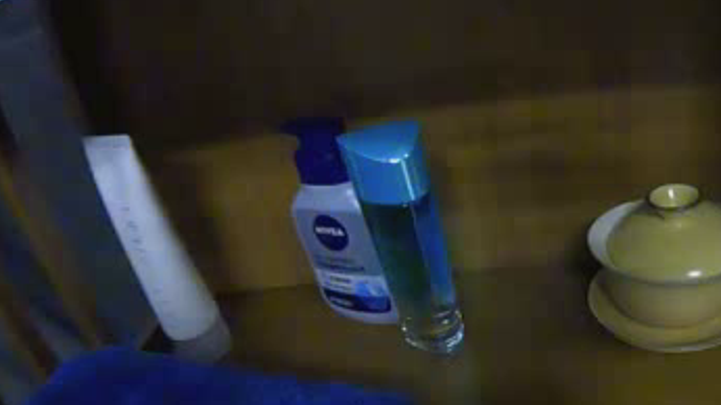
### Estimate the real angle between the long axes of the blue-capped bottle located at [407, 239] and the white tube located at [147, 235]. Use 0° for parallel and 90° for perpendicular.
5°

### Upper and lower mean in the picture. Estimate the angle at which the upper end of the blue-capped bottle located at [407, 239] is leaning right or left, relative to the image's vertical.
17° left

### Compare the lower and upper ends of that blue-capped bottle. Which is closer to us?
the upper end

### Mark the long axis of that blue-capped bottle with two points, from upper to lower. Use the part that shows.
[374, 126] and [443, 352]

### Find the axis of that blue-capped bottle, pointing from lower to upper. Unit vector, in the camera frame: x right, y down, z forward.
[-0.26, -0.86, -0.44]

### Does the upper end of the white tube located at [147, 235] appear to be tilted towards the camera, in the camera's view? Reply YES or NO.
YES

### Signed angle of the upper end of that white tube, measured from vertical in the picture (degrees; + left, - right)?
26

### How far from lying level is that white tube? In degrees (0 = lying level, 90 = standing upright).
87°

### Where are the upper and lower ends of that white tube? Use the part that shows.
[100, 131] and [201, 337]

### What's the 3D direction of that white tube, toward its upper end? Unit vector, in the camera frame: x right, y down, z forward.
[-0.26, -0.89, -0.37]

